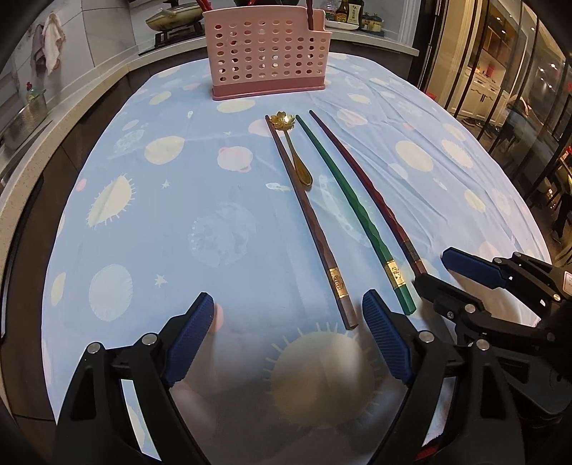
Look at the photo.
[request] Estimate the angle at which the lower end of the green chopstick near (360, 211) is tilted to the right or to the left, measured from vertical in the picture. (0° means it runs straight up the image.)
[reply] 30 deg right
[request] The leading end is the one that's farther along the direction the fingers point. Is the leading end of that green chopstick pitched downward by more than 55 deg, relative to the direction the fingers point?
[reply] no
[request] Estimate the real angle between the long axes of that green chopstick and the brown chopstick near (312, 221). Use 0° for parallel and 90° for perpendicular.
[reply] 1 deg
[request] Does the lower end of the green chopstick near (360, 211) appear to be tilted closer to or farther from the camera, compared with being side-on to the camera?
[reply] closer
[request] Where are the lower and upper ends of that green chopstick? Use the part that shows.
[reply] (411, 313) and (296, 115)
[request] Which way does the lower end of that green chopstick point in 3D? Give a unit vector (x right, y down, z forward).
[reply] [0.29, 0.81, -0.51]
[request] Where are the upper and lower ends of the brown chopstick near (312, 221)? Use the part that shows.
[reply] (265, 115) and (353, 328)
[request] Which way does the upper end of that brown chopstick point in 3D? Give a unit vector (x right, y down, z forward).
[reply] [-0.27, -0.82, 0.51]
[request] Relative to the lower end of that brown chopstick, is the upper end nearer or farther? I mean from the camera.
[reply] farther
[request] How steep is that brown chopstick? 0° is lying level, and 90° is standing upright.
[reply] 0 deg
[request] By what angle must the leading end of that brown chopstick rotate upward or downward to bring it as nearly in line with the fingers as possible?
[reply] turn it 43 deg down
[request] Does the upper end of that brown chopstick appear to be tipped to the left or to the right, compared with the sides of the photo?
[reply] left
